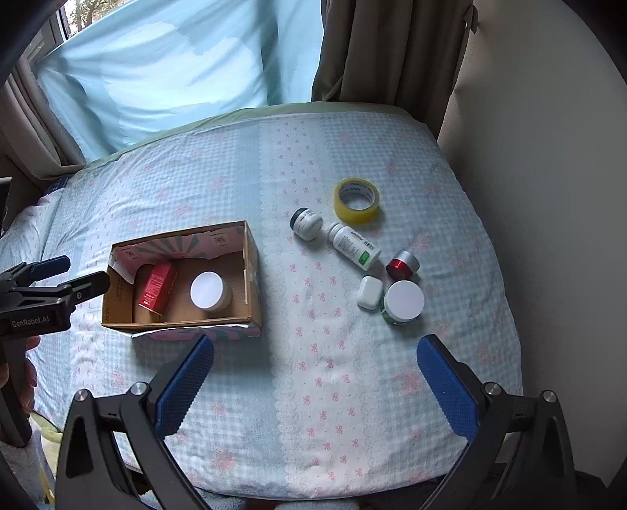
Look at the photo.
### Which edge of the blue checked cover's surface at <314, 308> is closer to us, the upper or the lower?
the lower edge

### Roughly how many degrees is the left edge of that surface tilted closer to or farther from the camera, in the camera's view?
1° farther from the camera

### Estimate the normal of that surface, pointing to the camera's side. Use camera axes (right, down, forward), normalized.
x=-0.01, y=-0.43, z=-0.90

